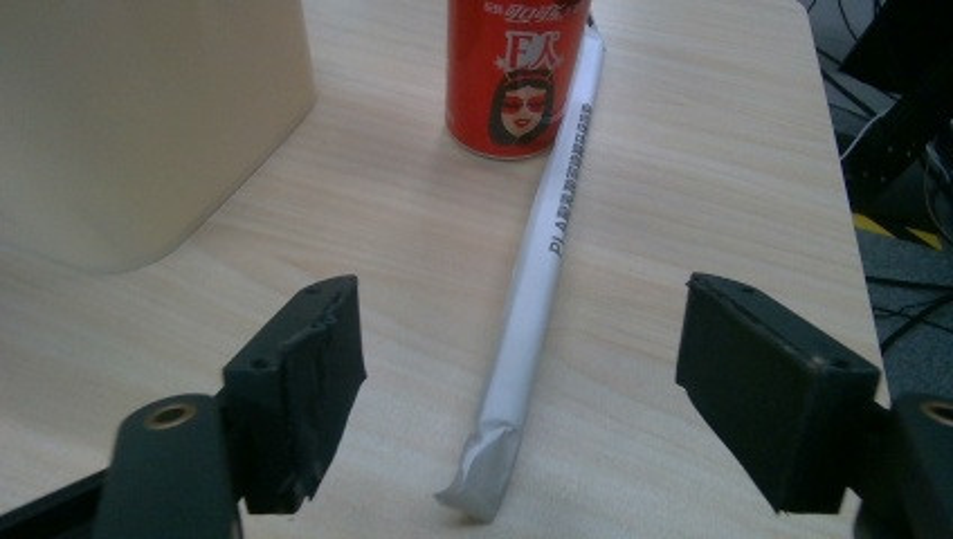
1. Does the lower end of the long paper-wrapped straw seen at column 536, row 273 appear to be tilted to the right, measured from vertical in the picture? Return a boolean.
false
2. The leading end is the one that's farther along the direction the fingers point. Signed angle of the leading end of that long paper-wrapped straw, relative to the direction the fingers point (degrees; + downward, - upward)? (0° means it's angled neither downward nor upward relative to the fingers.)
-34
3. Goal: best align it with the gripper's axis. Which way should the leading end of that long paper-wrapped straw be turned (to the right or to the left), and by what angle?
turn it 18 deg to the left
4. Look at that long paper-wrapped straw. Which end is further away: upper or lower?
the upper end
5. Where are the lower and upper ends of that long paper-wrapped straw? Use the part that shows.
column 474, row 519 and column 600, row 20
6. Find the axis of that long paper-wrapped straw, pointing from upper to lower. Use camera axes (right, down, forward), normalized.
x=-0.27, y=0.76, z=-0.59
